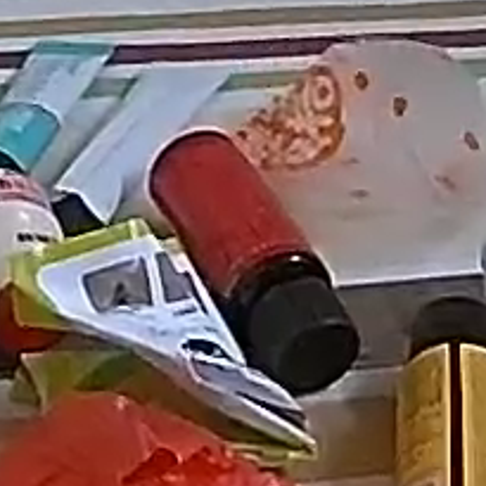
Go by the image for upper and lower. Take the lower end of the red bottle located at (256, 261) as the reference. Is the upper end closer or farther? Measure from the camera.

farther

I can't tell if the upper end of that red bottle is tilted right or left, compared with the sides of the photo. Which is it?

left

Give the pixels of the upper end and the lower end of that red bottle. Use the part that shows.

(180, 137) and (330, 386)

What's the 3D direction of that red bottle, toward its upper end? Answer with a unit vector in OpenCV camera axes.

[-0.37, -0.61, 0.70]

